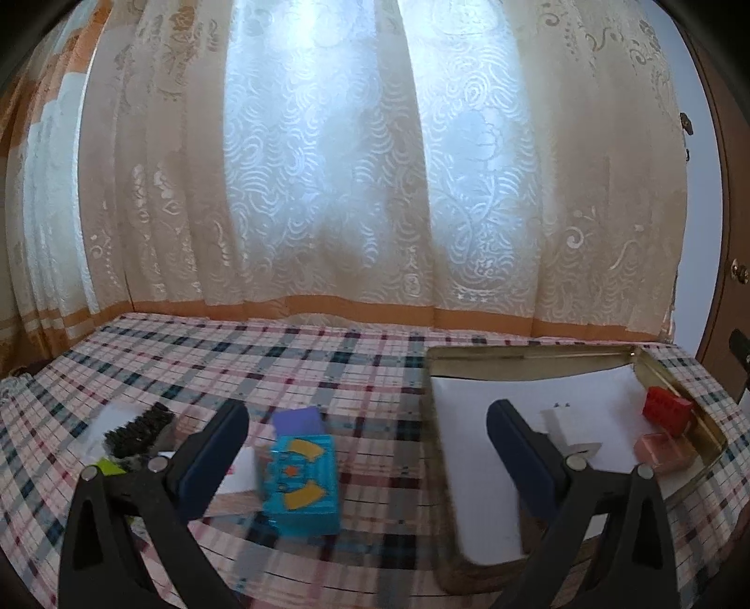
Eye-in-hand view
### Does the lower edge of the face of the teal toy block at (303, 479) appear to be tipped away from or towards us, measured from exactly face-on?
towards us

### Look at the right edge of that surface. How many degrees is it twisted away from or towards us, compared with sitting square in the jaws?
1 degree towards us

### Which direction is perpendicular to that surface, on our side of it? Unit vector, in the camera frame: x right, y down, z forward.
x=0.01, y=-0.94, z=-0.35

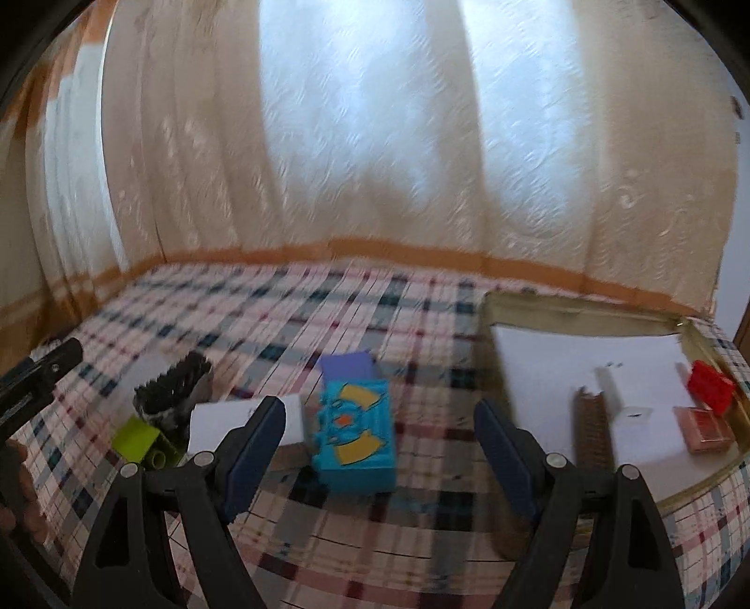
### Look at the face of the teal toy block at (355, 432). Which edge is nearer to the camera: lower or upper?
the lower edge

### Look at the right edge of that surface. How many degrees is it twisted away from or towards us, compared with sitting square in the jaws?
1 degree towards us

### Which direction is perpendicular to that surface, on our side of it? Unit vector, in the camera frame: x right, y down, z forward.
x=-0.03, y=-0.86, z=-0.50

